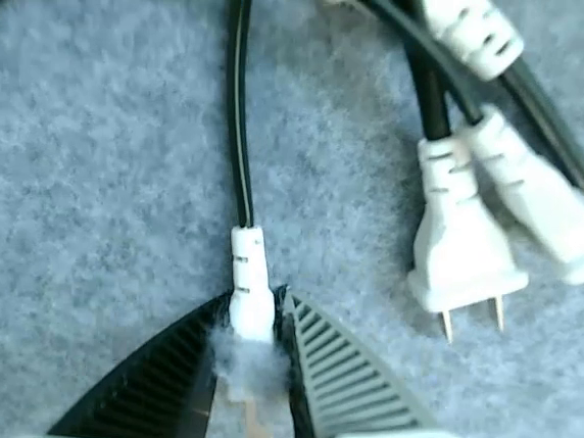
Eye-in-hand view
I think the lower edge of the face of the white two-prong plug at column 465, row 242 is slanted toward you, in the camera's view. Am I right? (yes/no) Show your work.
Normal (right, down, forward): [0.02, 0.25, -0.97]
Result: No
